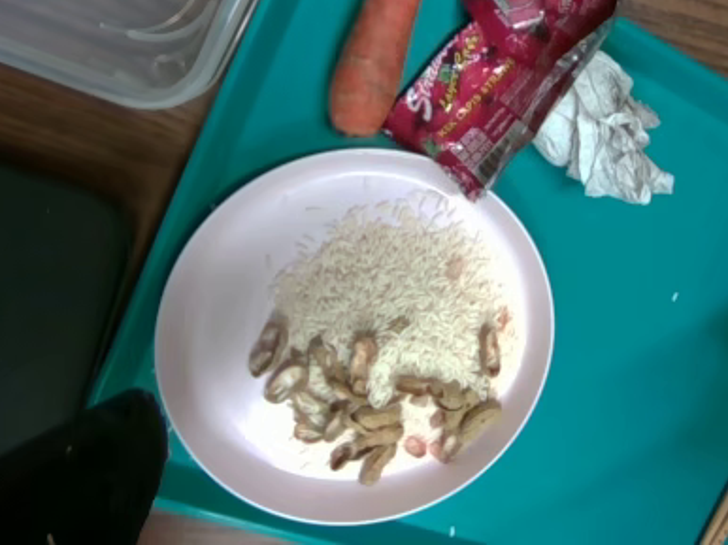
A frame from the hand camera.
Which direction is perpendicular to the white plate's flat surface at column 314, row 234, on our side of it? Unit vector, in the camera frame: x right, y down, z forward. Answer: [0.07, 0.26, -0.96]
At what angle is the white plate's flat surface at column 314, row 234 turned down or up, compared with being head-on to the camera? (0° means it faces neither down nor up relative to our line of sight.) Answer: 12° down.
